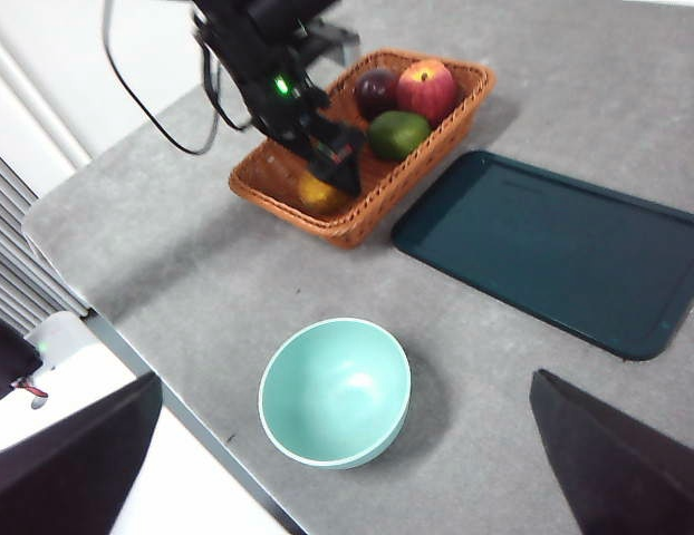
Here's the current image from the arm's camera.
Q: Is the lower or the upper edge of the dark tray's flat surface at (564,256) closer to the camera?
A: Lower
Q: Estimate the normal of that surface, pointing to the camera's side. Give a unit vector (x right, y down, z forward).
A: (-0.24, -0.62, -0.75)
